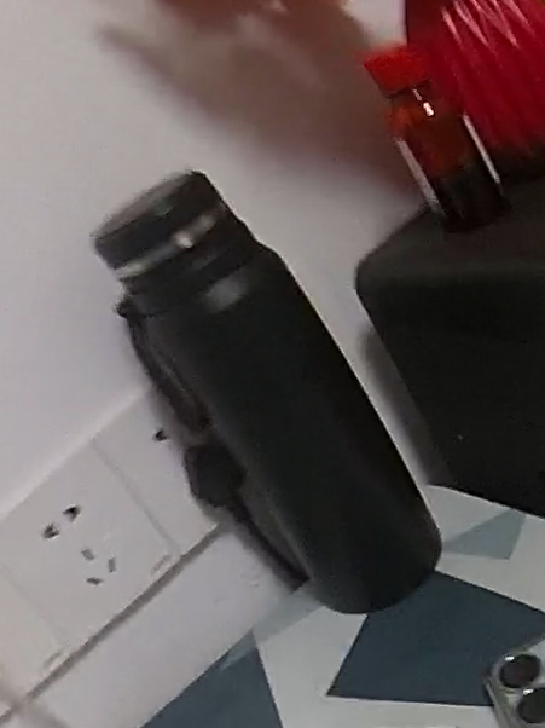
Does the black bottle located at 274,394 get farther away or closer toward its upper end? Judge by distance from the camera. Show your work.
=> Ends: upper 138,198; lower 391,603
Axis, lower to upper (right, down, forward): (-0.50, -0.81, -0.31)
Result: closer
